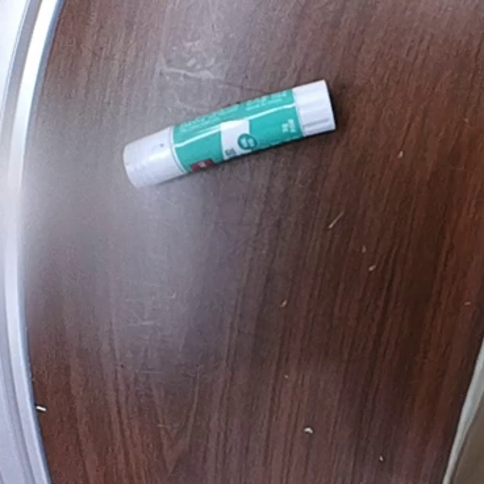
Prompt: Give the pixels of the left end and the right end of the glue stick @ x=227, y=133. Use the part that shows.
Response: x=126, y=171 and x=331, y=104

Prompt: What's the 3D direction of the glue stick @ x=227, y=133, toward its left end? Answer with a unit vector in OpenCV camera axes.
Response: x=-0.94, y=0.28, z=0.20

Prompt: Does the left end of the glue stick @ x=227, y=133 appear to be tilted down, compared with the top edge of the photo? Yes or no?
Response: Yes.

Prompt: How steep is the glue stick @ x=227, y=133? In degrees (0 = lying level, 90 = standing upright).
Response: 3 degrees.

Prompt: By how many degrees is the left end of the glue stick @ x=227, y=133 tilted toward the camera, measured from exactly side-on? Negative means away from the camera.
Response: -10

